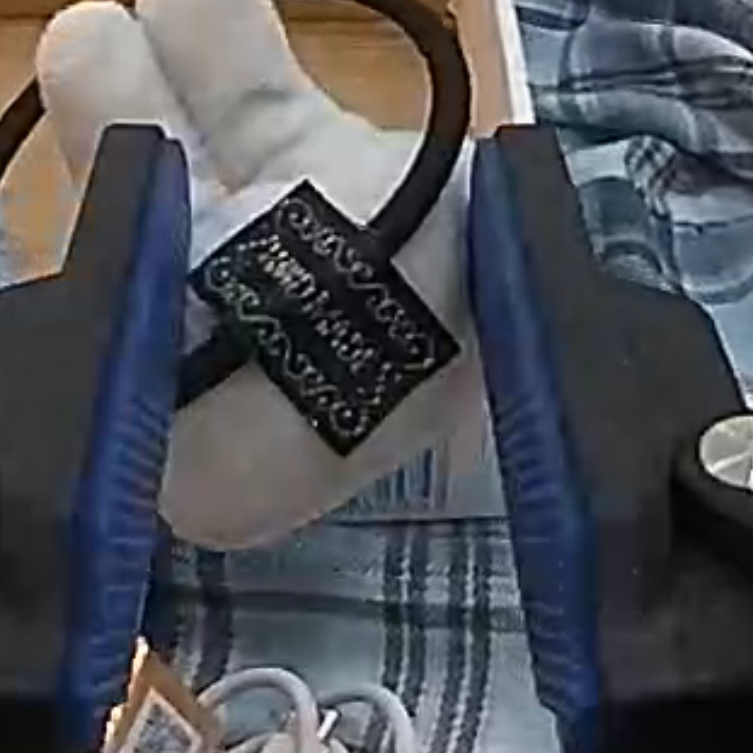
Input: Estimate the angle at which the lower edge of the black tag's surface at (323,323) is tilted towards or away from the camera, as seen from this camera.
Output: away by 1 degree
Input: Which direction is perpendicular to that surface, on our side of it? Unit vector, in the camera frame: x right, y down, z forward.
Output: x=0.15, y=0.05, z=-0.99
